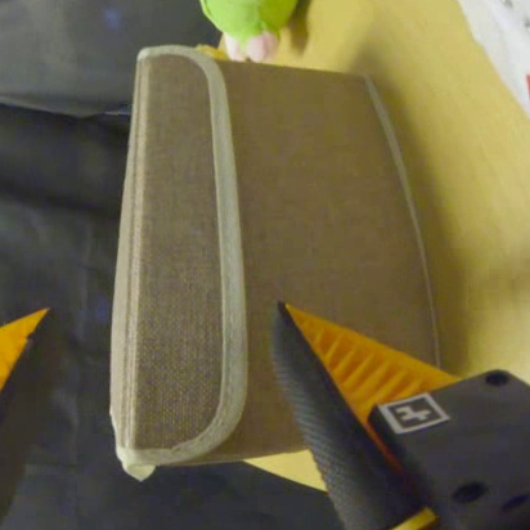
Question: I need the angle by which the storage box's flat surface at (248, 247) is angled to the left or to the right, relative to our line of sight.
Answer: Right by 22 degrees.

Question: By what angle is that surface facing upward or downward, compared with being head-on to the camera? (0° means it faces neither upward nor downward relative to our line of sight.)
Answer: Up by 19 degrees.

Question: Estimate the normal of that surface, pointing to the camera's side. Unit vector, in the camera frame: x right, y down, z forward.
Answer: (0.38, -0.27, -0.88)

